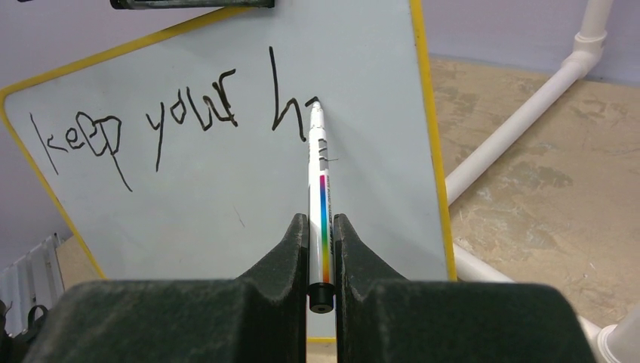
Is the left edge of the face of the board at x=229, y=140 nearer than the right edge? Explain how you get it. Normal (right, down, forward): [-0.23, 0.39, -0.89]
Result: no
